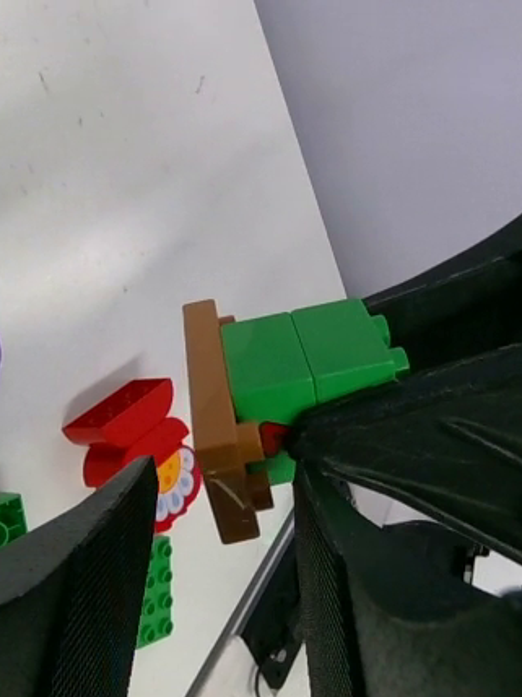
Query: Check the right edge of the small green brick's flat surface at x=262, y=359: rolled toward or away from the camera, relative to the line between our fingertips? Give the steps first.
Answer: Normal (right, down, forward): (-0.13, -0.82, -0.56)
Line between the fingertips: (1.00, 0.01, 0.01)
Result: toward the camera
